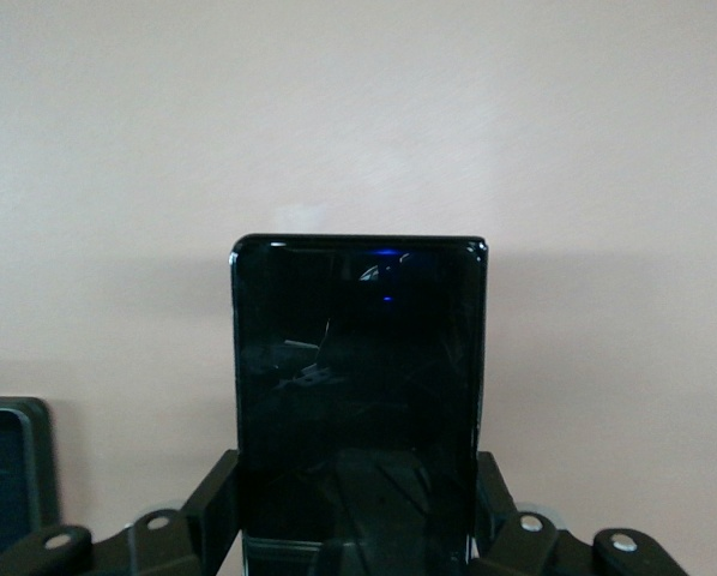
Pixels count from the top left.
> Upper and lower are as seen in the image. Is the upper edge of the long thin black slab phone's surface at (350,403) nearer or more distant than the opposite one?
Nearer.
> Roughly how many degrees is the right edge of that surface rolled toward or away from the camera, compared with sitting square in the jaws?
1 degree toward.
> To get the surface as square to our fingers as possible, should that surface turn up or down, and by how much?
Turn it 3 degrees up.
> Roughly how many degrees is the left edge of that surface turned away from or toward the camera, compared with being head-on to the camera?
6 degrees away.
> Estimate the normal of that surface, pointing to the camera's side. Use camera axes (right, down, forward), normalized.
x=-0.08, y=0.13, z=-0.99
